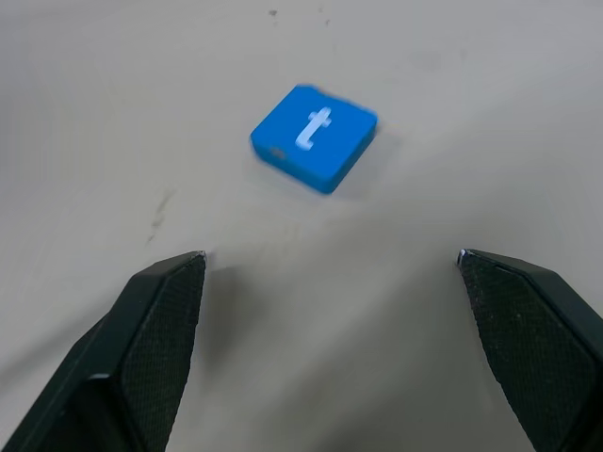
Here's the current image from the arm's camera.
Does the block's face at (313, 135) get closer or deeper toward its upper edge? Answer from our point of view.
deeper
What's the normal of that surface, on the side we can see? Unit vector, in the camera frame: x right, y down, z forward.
x=-0.02, y=-0.45, z=-0.89
